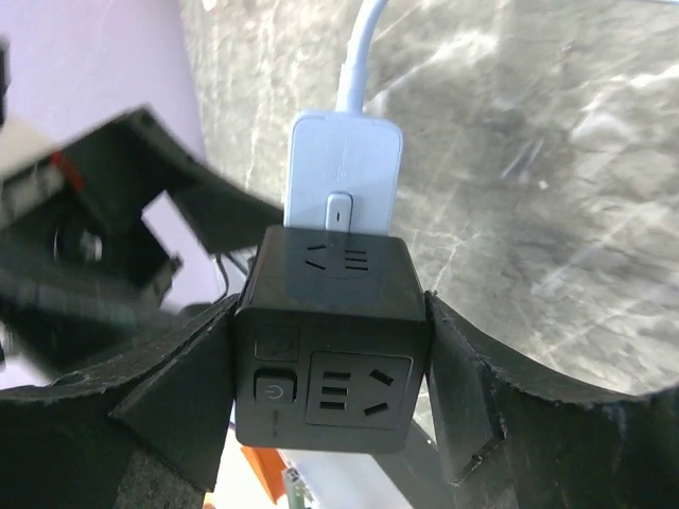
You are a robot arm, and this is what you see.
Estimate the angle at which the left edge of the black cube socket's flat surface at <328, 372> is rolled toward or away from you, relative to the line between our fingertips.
2° toward.

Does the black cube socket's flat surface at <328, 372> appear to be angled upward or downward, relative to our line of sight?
Down.

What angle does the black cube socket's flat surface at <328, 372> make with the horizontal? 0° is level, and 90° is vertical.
56°.

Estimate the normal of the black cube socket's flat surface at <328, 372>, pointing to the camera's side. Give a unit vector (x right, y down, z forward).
(0.00, 0.39, -0.92)

